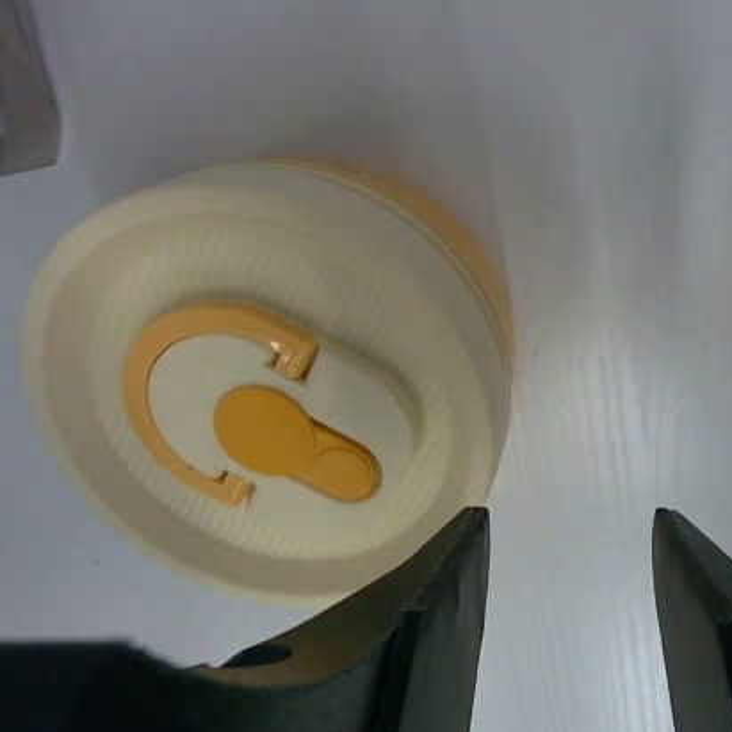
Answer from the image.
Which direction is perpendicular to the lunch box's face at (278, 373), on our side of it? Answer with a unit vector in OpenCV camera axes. (-0.31, 0.35, -0.89)
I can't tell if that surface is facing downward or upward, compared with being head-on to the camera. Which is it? downward
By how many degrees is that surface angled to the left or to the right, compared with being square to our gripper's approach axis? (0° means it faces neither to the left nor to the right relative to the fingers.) to the left by 3 degrees
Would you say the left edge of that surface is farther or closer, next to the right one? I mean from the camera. farther
